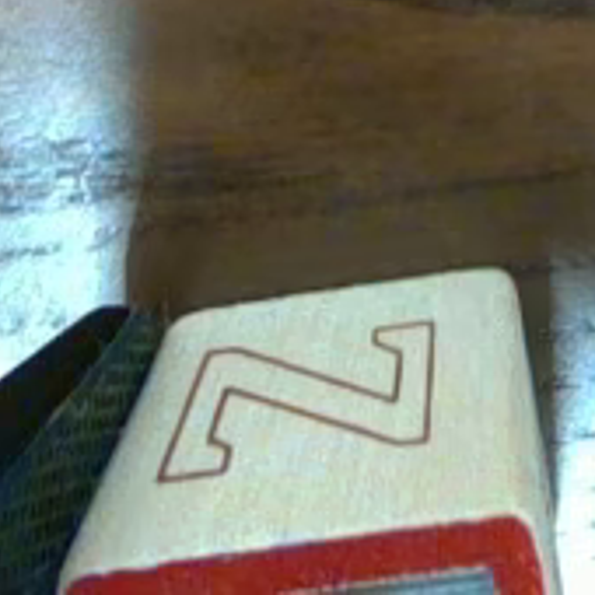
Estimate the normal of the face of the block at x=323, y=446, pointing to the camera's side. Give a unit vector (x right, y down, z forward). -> [-0.19, -0.86, -0.48]
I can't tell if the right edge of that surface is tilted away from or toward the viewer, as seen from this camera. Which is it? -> Toward the viewer
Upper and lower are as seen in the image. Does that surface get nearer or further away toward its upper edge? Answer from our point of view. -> Further away
